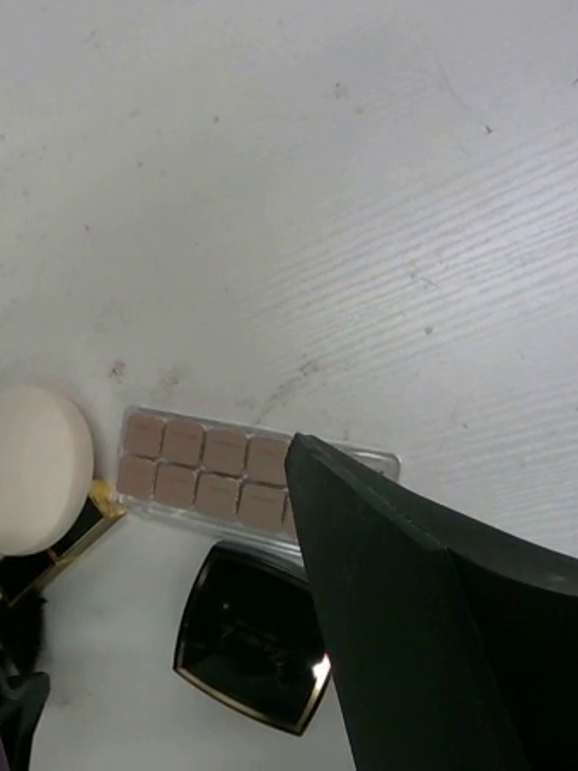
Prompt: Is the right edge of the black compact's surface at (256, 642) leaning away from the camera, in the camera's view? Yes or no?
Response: no

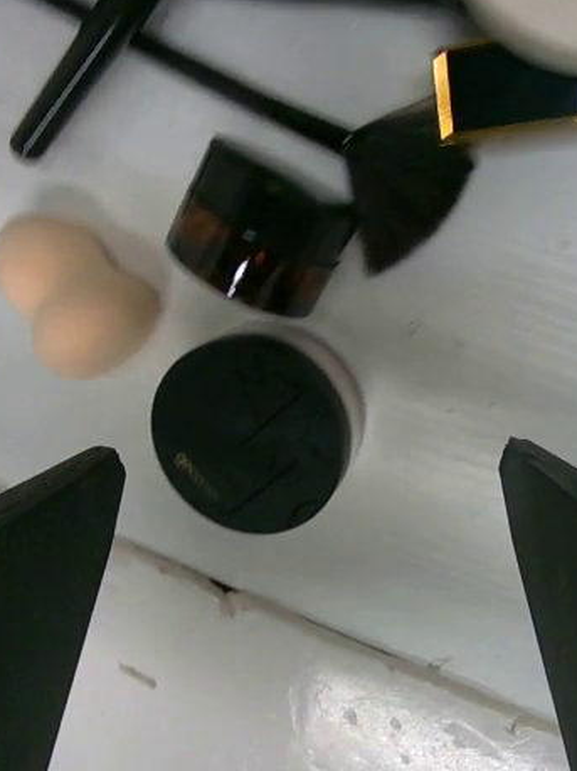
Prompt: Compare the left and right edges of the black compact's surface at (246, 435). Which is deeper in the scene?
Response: left

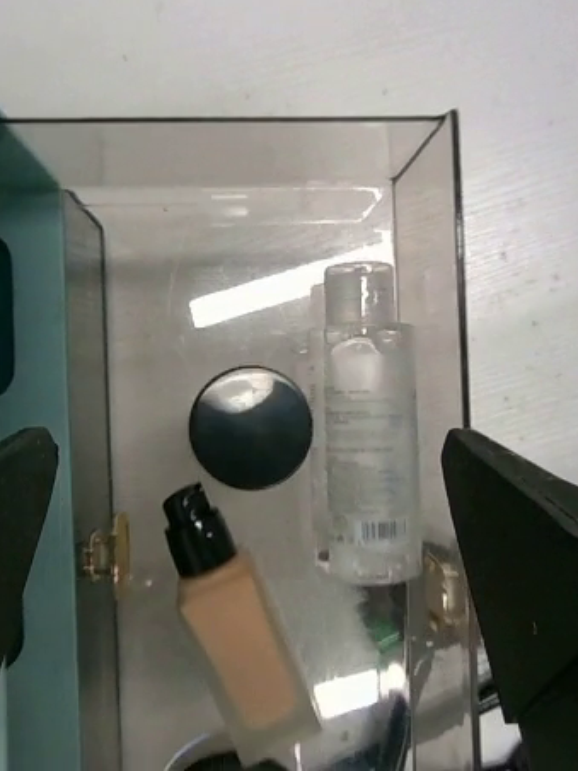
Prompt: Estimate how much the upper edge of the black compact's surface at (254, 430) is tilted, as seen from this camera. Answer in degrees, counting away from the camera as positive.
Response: -4

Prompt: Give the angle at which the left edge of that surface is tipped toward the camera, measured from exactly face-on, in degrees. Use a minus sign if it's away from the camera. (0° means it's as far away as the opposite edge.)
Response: 1

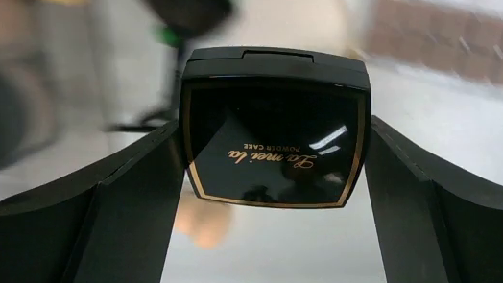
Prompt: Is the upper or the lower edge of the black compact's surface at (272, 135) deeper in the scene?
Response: lower

